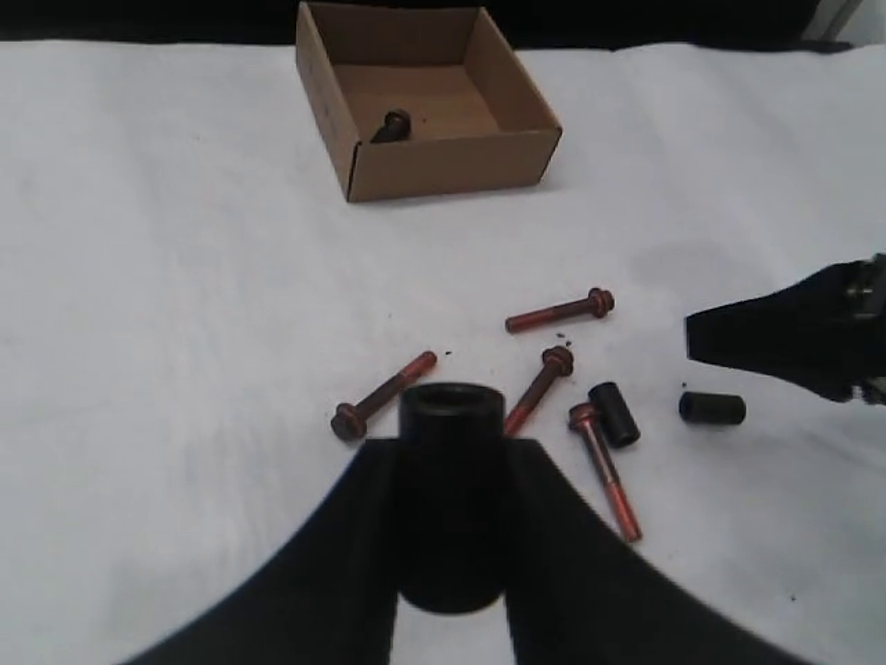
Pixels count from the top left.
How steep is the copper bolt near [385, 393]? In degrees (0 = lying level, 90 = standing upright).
7 degrees

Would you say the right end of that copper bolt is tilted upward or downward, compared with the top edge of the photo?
upward

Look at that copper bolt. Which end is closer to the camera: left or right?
the left end

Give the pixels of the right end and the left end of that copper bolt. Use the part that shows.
[434, 353] and [335, 434]

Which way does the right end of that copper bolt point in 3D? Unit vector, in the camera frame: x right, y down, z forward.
(0.59, -0.47, 0.66)

